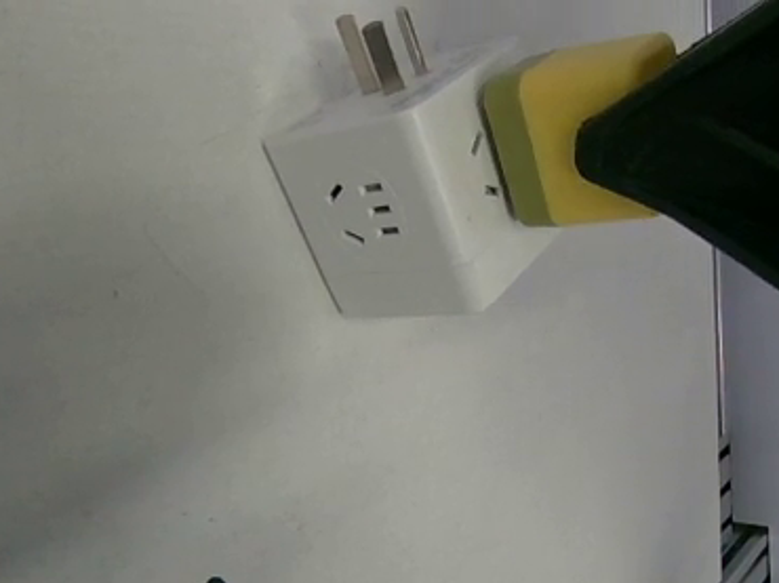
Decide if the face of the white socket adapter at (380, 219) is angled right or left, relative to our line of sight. Left
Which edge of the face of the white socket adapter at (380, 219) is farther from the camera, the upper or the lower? Lower
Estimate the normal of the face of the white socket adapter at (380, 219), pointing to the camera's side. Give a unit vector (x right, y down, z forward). (-0.56, 0.50, -0.66)
